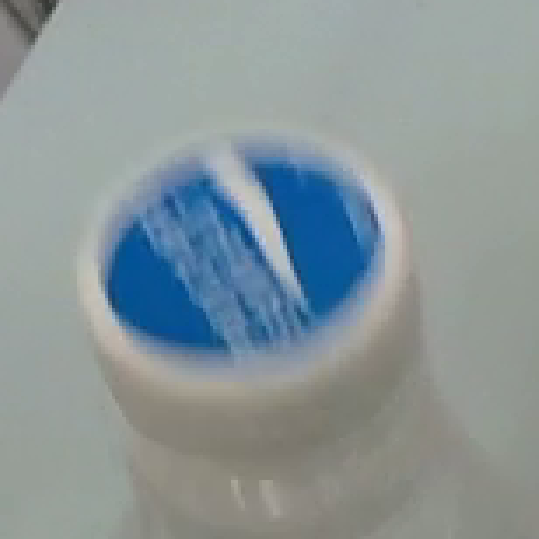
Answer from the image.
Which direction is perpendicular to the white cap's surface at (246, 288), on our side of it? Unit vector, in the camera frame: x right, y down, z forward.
(-0.14, -0.51, -0.85)

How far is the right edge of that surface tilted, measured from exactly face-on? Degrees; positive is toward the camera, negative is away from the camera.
10

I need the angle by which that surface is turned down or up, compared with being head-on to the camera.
30° up

